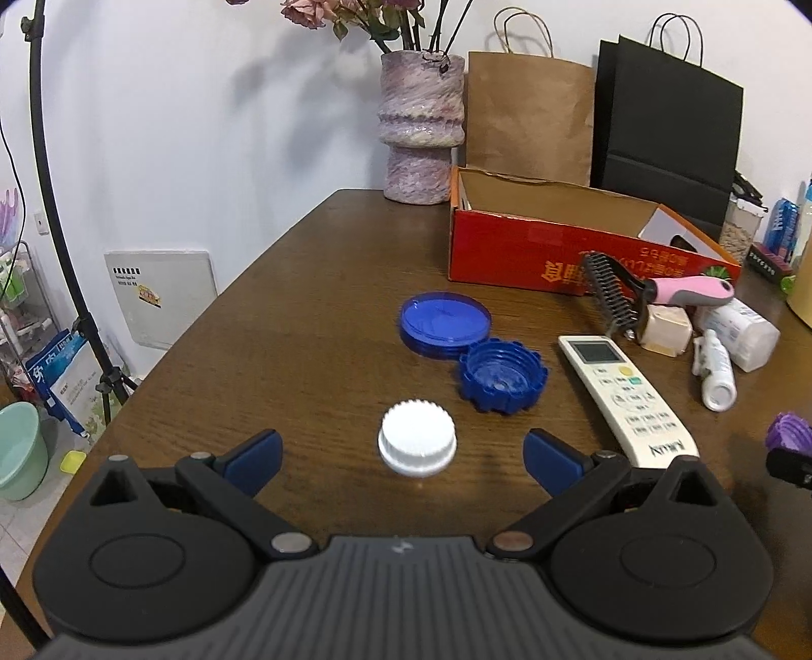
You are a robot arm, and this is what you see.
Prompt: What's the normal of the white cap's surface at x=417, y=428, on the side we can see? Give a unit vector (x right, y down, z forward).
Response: [0.06, -0.78, -0.62]

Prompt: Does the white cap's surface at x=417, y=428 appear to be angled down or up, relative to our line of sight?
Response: up

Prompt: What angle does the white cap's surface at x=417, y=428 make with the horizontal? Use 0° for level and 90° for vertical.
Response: 4 degrees

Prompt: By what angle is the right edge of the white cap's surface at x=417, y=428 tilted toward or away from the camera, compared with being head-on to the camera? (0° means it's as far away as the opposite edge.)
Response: 6 degrees away from the camera

